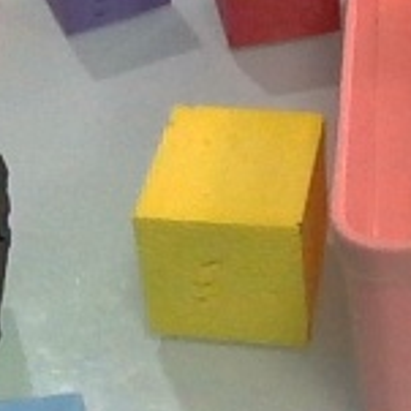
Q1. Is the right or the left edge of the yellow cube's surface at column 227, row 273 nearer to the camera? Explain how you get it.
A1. Normal (right, down, forward): [-0.18, 0.71, -0.68]
Result: Right.

